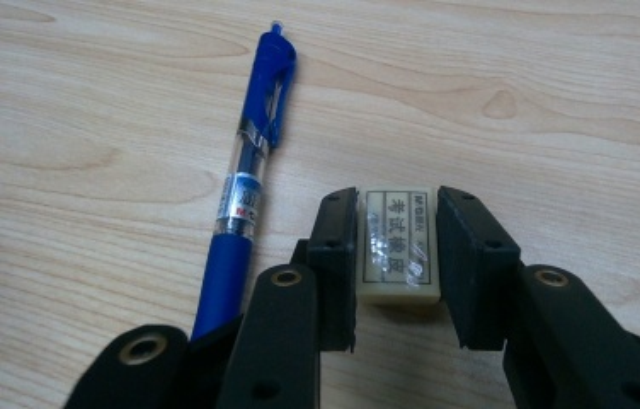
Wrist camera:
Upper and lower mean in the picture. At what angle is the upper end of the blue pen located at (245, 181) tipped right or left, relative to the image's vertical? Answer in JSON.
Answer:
{"direction": "right", "degrees": 13}
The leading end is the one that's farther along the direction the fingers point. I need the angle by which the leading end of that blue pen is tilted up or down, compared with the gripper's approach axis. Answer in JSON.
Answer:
{"direction": "up", "degrees": 45}
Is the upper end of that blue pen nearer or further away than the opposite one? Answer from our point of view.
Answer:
Further away
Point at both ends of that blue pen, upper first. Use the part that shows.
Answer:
(281, 24) and (210, 340)
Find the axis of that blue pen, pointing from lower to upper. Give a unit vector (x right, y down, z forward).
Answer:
x=0.10, y=-0.89, z=0.45
